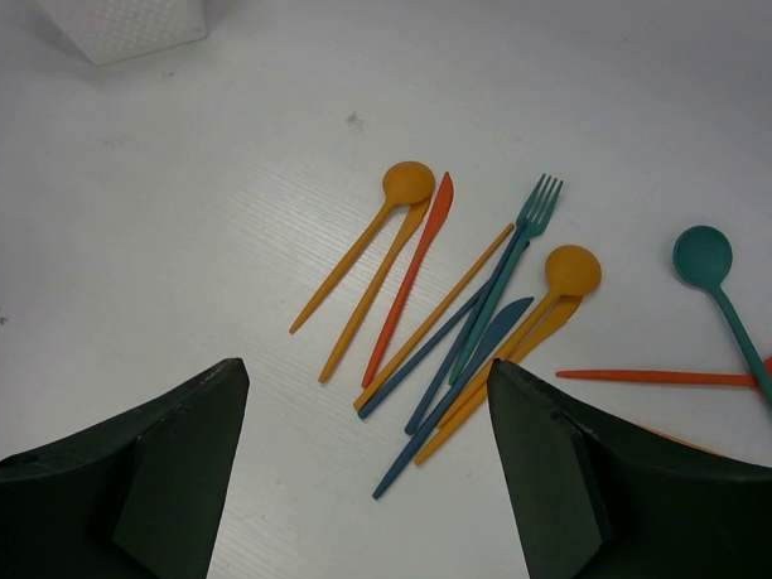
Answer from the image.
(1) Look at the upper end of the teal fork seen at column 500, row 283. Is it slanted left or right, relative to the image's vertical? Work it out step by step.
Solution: Ends: upper column 553, row 177; lower column 450, row 383
Result: Right
